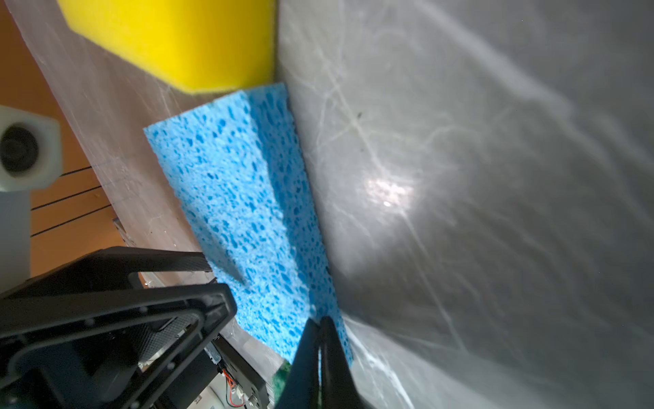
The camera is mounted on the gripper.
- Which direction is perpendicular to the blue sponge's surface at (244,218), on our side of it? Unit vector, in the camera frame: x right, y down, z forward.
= (-0.54, 0.46, -0.71)
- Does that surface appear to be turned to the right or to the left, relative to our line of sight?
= left
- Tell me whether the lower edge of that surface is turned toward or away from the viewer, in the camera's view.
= away
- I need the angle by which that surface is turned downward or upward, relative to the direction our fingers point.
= down by 5 degrees
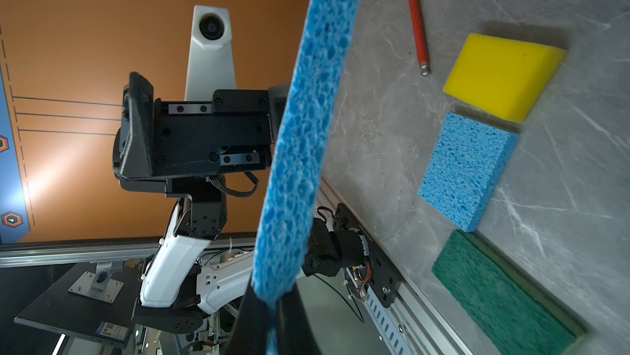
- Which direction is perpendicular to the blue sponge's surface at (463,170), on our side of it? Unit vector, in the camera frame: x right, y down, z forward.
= (-0.90, -0.01, -0.43)
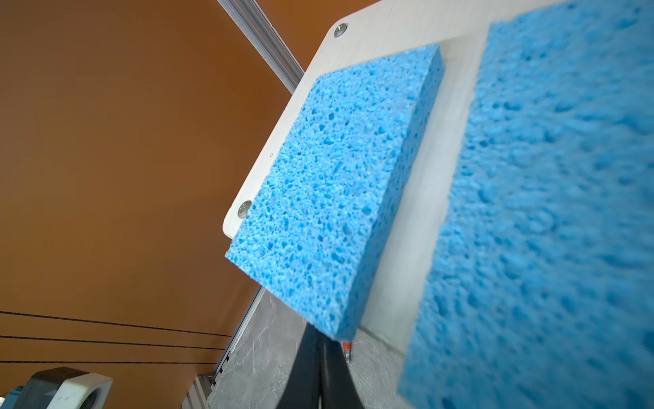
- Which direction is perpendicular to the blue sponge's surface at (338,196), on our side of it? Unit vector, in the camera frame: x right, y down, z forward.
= (-0.51, -0.43, -0.75)
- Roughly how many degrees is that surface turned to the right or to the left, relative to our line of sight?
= left by 32 degrees
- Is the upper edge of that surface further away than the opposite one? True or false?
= true
